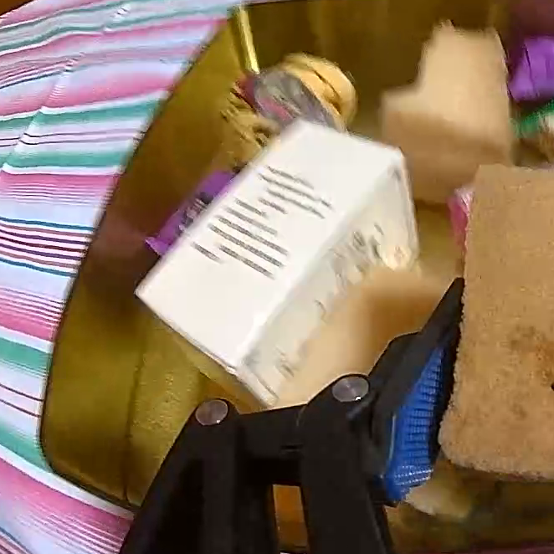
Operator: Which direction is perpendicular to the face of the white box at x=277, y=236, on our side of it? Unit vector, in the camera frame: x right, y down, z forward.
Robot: [-0.32, -0.58, -0.75]
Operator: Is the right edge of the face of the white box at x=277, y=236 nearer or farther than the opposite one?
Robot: Nearer.
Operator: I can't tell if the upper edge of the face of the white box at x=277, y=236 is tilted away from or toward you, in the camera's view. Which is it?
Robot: Away.
